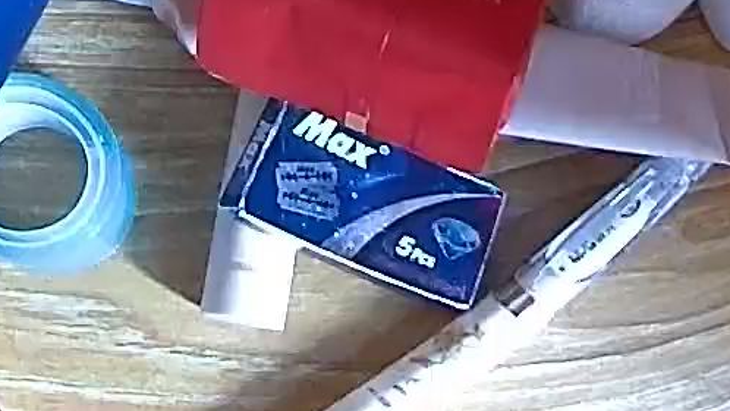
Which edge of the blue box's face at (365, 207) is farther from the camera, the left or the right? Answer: Right.
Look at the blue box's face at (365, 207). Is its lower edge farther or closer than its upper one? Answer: Closer.
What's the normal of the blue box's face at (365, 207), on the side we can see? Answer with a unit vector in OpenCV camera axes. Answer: (0.37, -0.16, -0.91)
